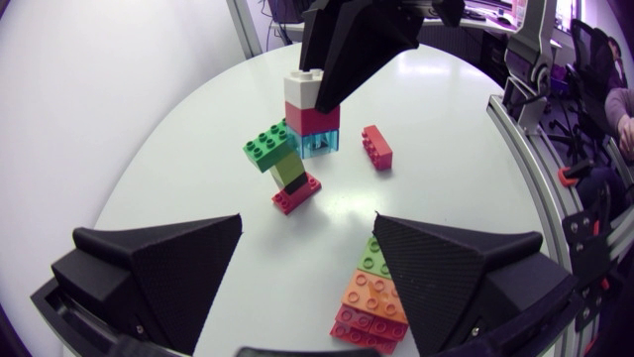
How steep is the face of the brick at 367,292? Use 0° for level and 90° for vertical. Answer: 0 degrees
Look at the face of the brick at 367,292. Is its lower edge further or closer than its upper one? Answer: closer
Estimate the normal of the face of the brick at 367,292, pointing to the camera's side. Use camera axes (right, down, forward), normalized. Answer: x=-0.18, y=-0.62, z=-0.76
